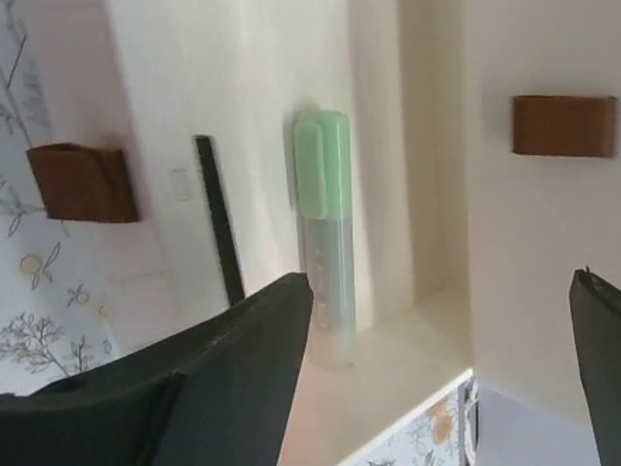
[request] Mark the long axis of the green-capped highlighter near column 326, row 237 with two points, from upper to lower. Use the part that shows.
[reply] column 311, row 109 and column 341, row 365
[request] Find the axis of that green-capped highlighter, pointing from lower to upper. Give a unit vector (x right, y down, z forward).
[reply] [-0.12, -0.92, -0.37]
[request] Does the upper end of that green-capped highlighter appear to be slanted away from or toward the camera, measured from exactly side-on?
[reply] Toward
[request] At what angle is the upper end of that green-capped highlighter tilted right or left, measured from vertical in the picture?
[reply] Left by 7 degrees
